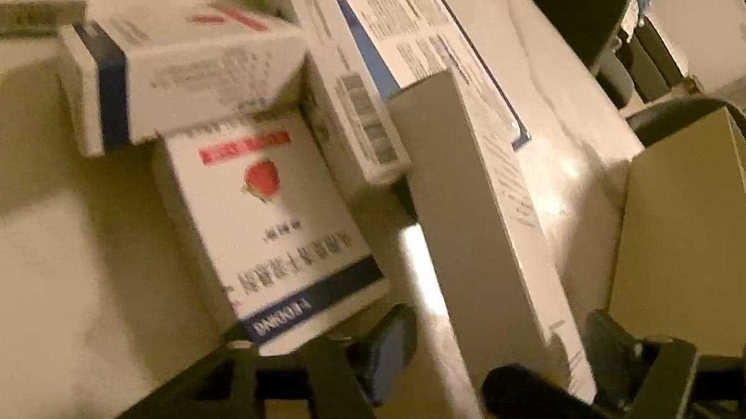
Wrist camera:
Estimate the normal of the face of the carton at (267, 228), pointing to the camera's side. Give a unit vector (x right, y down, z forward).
(0.53, -0.38, -0.76)
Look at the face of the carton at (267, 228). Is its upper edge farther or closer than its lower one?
farther
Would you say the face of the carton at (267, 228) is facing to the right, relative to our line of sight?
yes
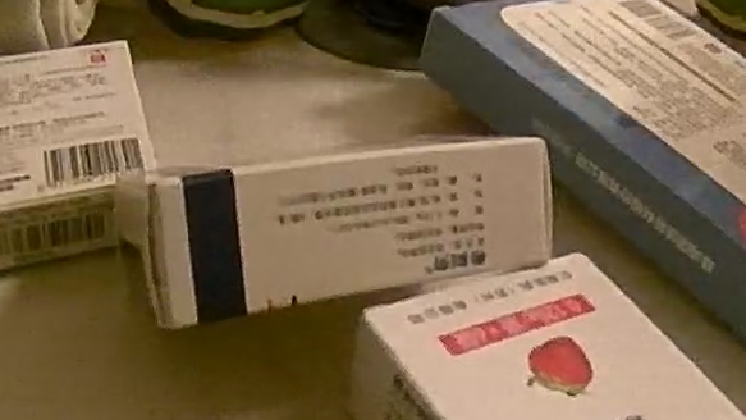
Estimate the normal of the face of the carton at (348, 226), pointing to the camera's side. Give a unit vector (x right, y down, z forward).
(0.36, 0.09, -0.93)
